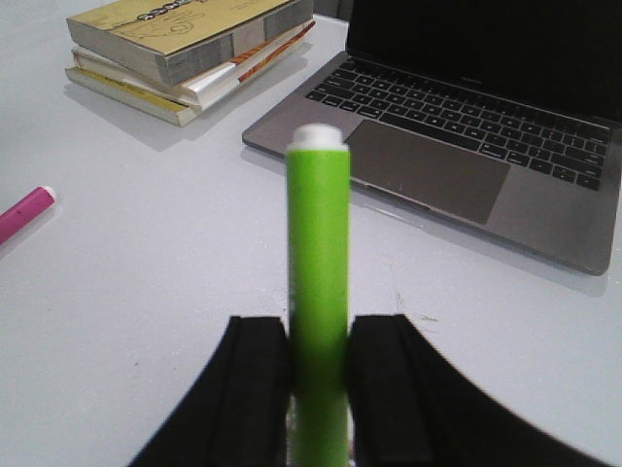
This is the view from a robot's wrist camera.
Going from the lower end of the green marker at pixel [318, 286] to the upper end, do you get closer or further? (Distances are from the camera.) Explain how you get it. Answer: Ends: upper [313, 124]; lower [325, 466]
Axis, lower to upper (right, down, forward): (-0.04, -0.98, -0.18)
Result: closer
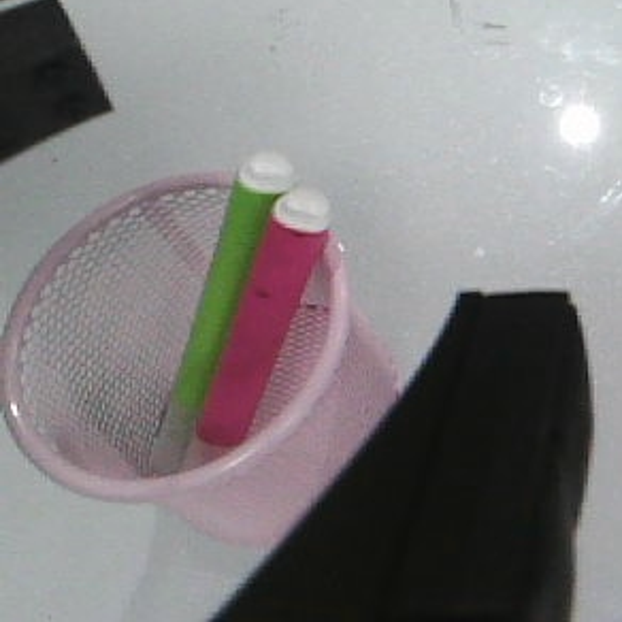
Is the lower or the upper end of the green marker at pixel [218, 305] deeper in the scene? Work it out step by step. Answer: Ends: upper [268, 151]; lower [162, 473]
Axis, lower to upper (right, down, forward): (0.23, -0.70, -0.68)
Result: the lower end
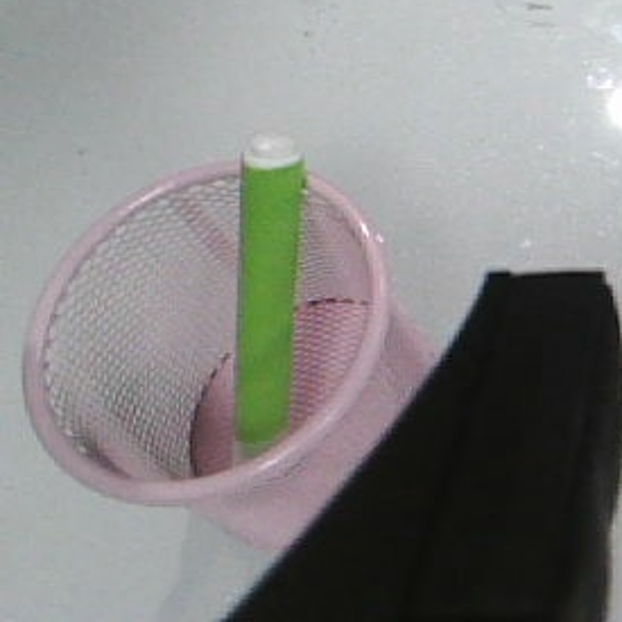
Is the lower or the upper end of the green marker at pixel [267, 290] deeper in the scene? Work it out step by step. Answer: Ends: upper [276, 136]; lower [258, 454]
Axis, lower to upper (right, down, forward): (0.02, -0.81, -0.59)
Result: the lower end
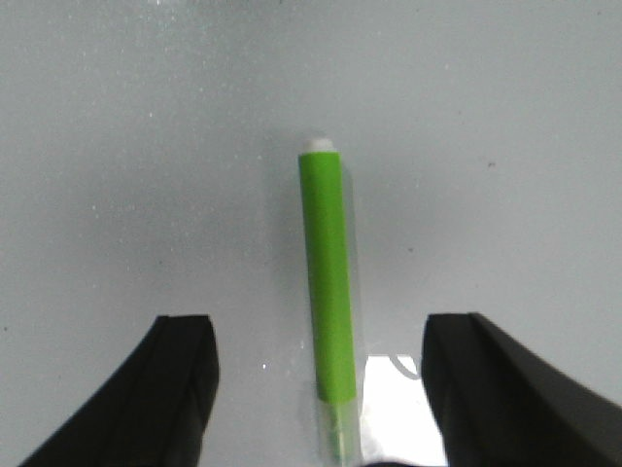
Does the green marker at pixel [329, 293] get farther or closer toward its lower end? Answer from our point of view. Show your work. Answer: Ends: lower [346, 466]; upper [315, 139]
Axis, upper to lower (right, down, forward): (0.10, 0.99, 0.08)
Result: farther
